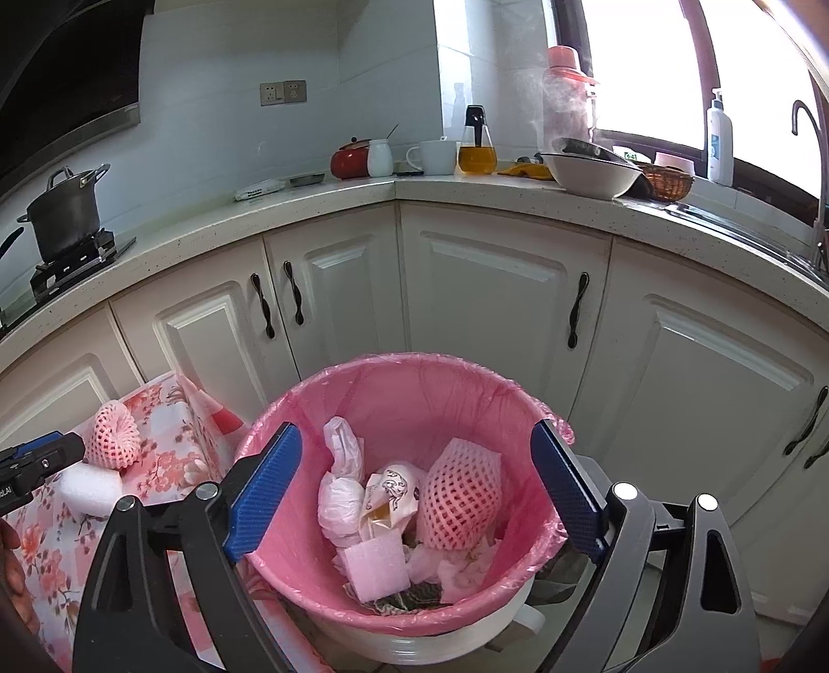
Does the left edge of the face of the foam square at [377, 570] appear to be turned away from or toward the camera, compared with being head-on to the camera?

Toward

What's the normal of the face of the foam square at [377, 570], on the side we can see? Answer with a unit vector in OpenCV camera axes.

(0.40, -0.21, -0.89)

